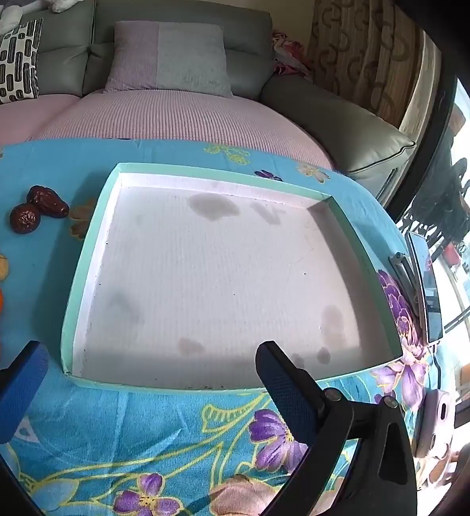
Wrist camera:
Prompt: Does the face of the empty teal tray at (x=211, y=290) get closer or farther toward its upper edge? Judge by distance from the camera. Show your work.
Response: Normal (right, down, forward): x=0.30, y=-0.63, z=-0.72
Result: Farther

